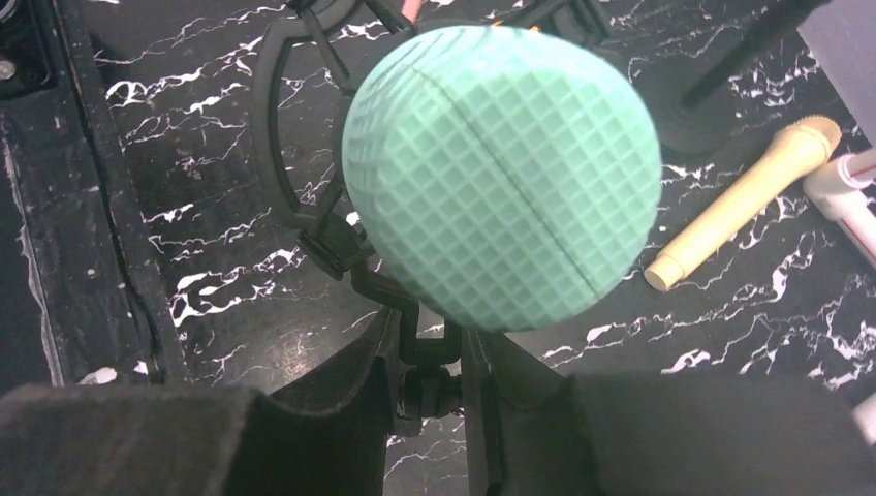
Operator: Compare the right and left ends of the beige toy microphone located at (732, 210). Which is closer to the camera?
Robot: left
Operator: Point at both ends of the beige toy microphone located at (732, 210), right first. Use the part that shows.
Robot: (831, 120) and (651, 284)
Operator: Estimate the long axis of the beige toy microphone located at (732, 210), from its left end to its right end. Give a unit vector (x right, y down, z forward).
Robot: [0.76, -0.63, 0.12]
